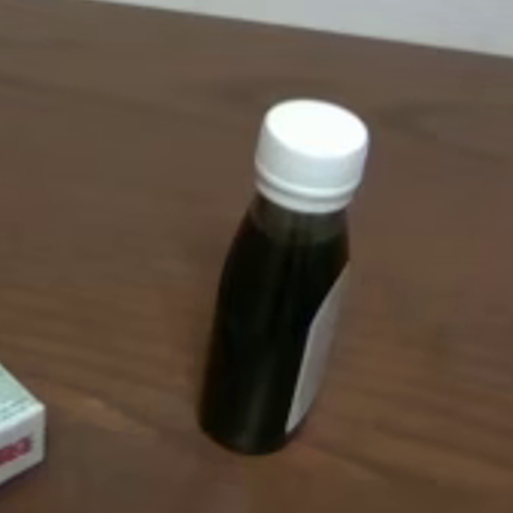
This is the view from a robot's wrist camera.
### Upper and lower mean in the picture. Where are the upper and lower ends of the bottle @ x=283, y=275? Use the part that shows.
x=325, y=102 and x=240, y=452

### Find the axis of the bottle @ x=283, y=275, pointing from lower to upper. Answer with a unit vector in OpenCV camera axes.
x=0.19, y=-0.83, z=-0.53

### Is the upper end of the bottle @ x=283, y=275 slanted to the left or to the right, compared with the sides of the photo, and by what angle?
14 deg to the right

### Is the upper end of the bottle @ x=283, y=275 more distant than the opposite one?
no

